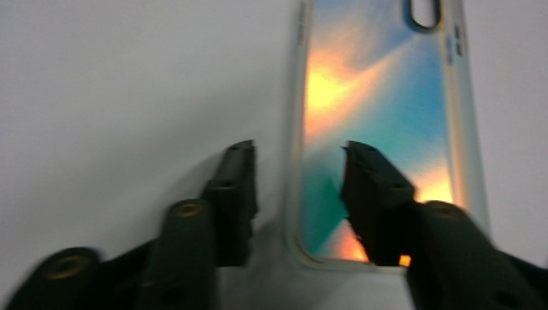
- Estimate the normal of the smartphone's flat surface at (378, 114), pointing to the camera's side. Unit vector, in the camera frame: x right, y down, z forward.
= (0.05, -0.29, -0.96)
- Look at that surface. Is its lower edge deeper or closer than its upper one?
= closer
